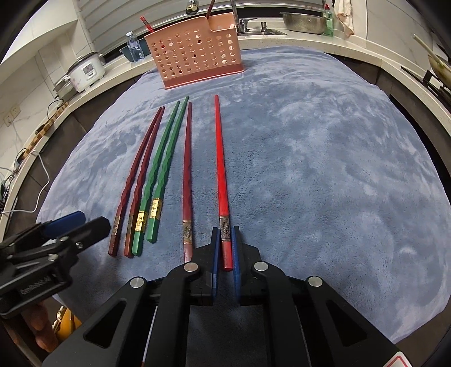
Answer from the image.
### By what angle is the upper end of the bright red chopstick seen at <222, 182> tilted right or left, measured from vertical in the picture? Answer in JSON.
{"direction": "left", "degrees": 4}

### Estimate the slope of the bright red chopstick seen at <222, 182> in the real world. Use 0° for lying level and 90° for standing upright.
2 deg

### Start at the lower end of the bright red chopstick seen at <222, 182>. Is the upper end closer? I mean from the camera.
no

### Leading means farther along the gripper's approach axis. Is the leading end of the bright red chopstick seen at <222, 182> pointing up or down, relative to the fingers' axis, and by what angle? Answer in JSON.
{"direction": "up", "degrees": 39}

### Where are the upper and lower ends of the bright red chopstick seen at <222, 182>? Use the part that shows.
<216, 94> and <228, 271>

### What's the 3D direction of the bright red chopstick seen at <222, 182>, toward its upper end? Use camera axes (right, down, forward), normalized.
(-0.07, -0.79, 0.61)

